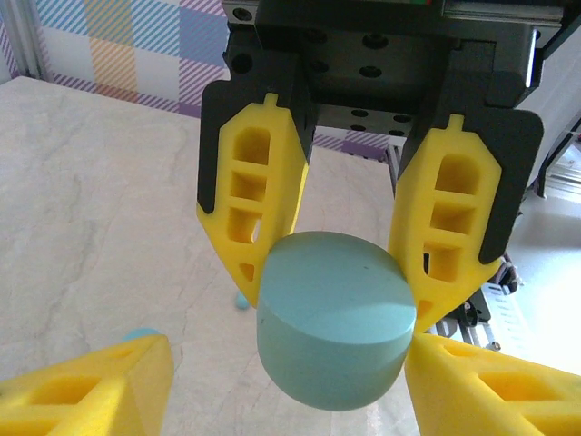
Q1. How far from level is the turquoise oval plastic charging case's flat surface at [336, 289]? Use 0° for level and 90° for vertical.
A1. 14 degrees

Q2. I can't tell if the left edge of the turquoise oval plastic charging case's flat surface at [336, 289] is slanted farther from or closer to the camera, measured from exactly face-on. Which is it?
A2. closer to the camera

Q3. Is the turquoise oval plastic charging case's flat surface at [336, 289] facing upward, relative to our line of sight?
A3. yes

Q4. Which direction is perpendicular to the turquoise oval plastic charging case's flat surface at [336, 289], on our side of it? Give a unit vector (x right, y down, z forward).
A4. [0.10, -0.88, -0.47]

